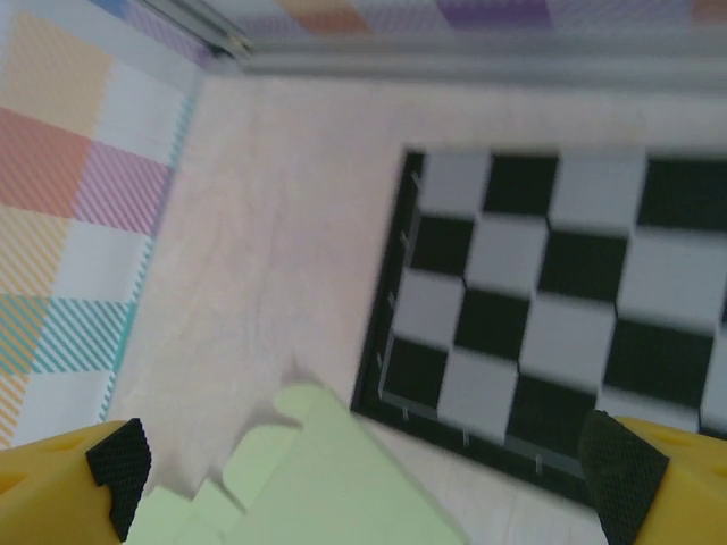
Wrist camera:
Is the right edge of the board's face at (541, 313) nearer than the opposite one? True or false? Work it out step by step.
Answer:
Normal (right, down, forward): [-0.53, -0.14, -0.84]
Result: True
